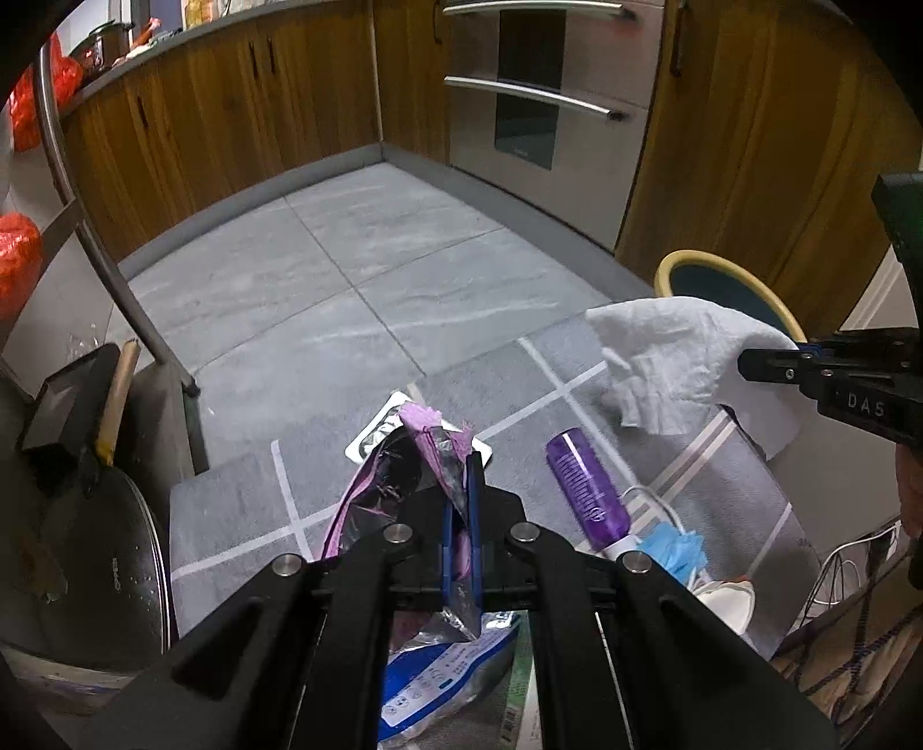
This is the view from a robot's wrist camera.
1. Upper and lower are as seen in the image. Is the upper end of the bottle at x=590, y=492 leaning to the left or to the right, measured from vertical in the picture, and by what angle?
To the left by 28 deg
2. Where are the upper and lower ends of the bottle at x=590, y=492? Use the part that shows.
x=559, y=433 and x=620, y=551
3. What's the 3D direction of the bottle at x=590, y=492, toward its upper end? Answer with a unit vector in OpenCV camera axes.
(-0.35, -0.75, 0.55)
